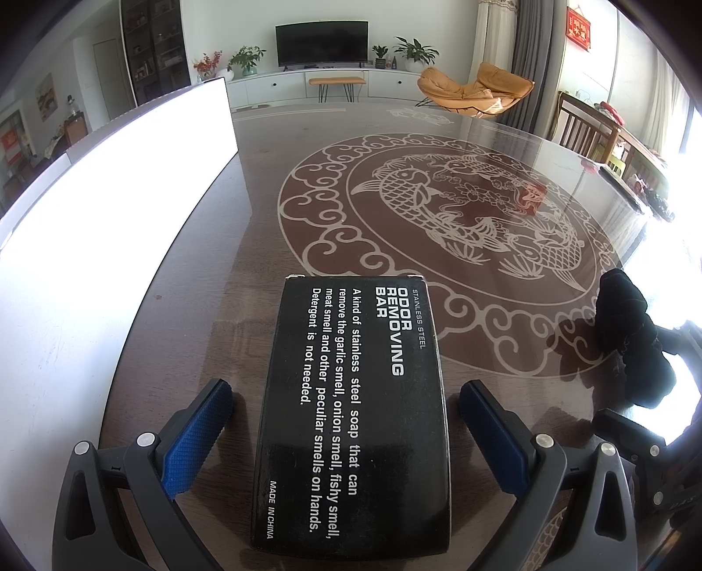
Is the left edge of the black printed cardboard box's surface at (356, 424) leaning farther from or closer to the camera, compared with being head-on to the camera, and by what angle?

3 degrees closer

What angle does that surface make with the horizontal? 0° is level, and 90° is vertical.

2 degrees

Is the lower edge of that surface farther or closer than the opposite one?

closer

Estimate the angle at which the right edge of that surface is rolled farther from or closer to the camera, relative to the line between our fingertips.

1 degree closer

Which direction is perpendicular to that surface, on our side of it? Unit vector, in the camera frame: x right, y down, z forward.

x=0.02, y=-0.65, z=-0.76

